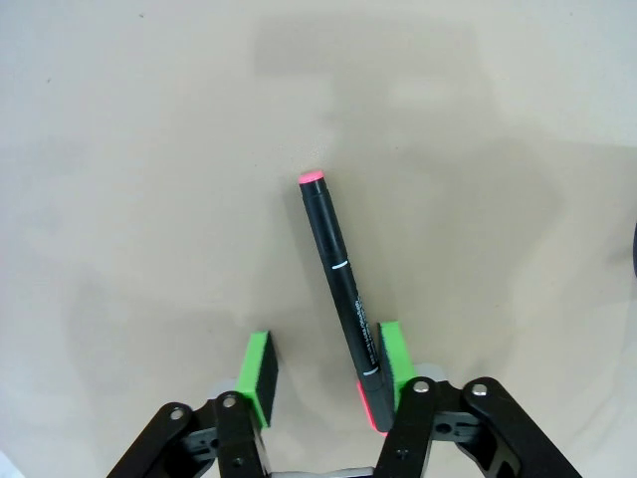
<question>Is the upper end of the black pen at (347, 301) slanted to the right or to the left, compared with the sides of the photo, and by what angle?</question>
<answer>left by 17°</answer>
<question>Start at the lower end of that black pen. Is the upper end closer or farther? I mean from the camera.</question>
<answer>closer</answer>
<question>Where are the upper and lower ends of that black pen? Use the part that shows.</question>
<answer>(309, 172) and (385, 430)</answer>
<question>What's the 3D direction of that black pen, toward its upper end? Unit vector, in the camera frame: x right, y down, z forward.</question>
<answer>[-0.28, -0.91, -0.30]</answer>
